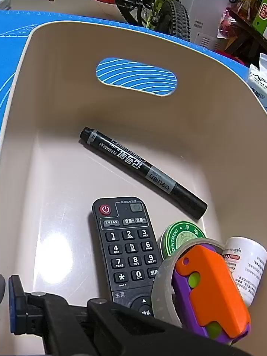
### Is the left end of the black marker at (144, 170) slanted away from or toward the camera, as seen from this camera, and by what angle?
2 deg toward the camera

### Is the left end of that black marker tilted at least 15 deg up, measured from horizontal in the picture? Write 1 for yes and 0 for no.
1

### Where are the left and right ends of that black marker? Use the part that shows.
(81, 131) and (204, 213)

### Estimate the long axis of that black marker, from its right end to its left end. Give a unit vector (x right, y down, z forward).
[-0.85, -0.53, -0.01]

